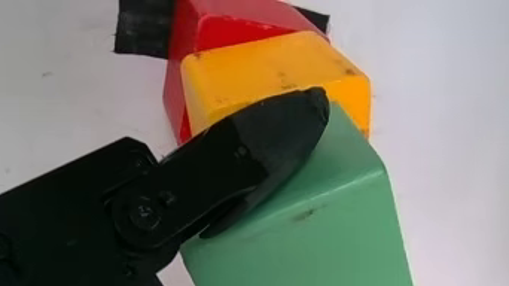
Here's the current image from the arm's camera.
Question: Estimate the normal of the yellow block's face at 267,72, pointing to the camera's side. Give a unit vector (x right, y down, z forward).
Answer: (-0.10, -0.90, -0.42)

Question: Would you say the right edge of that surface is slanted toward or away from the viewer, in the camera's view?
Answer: Toward the viewer.

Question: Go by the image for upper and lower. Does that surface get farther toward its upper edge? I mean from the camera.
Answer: Yep.

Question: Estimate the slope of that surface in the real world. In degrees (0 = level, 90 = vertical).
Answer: 90°.

